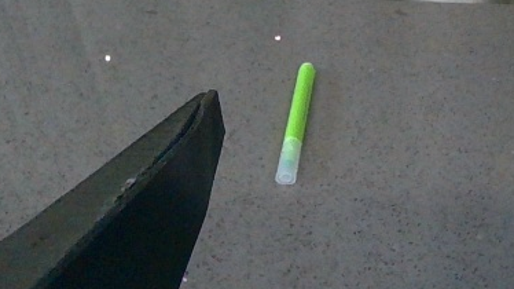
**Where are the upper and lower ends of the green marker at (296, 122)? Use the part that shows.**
(308, 62) and (284, 184)

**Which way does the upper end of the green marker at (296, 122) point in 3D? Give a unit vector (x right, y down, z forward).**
(0.18, -0.76, 0.63)

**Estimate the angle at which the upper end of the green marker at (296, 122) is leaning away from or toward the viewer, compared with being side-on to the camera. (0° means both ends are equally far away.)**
42 deg away from the viewer

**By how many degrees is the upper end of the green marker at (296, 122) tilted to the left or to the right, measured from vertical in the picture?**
11 deg to the right

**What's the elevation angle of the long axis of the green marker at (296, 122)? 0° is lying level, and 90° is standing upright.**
3 deg

